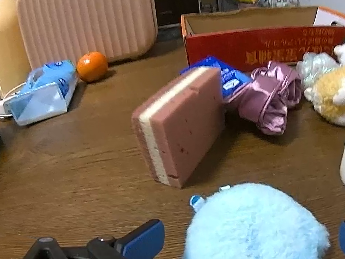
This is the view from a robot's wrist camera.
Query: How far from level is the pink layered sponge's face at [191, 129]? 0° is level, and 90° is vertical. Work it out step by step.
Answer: Normal (right, down, forward): (0.82, 0.14, -0.56)
Up: (-0.20, -0.83, -0.52)
Result: 89 deg
